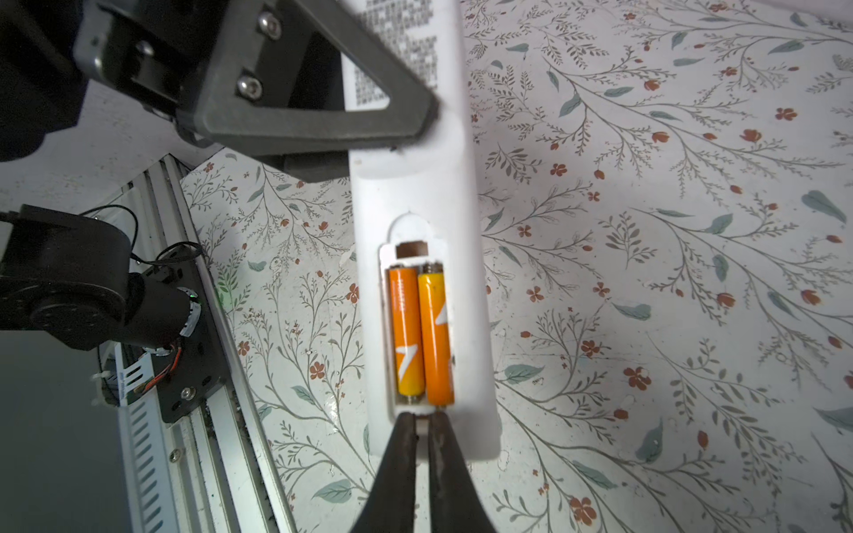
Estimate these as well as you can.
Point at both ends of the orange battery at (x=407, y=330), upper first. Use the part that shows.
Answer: (x=402, y=267) and (x=412, y=398)
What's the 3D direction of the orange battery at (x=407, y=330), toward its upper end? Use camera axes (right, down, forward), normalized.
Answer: [-0.08, -0.99, 0.06]
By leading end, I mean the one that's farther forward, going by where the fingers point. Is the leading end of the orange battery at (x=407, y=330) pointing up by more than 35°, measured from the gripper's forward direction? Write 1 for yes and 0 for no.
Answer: 1
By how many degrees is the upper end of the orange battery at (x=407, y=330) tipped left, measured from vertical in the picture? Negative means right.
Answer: 4
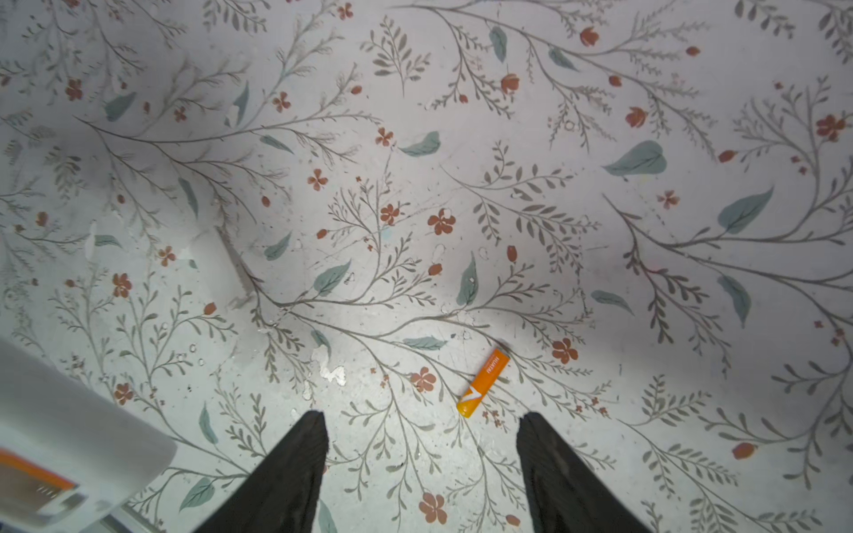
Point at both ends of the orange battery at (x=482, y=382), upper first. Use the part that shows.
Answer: (x=502, y=351) and (x=462, y=414)
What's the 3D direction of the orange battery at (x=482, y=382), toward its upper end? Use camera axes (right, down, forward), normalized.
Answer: [0.55, -0.83, -0.07]
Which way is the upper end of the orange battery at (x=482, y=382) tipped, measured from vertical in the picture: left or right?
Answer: right
